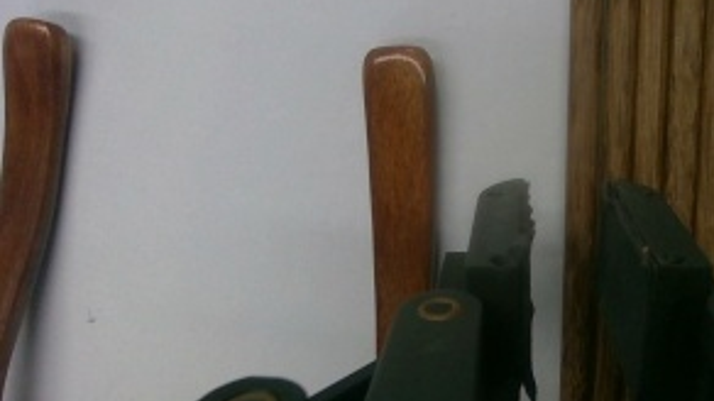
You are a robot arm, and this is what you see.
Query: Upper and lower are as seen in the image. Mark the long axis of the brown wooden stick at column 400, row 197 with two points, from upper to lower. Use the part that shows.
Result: column 400, row 47 and column 401, row 349
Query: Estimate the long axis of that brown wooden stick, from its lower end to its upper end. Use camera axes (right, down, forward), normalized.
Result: x=-0.01, y=-1.00, z=-0.04
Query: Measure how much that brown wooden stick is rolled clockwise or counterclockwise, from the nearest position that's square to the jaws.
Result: 0°
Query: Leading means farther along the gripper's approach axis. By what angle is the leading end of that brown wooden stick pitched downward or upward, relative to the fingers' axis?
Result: up by 73°
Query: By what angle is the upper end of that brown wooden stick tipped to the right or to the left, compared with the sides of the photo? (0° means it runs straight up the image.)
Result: 0°
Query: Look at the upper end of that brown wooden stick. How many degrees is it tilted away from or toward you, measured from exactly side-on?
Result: toward by 2°
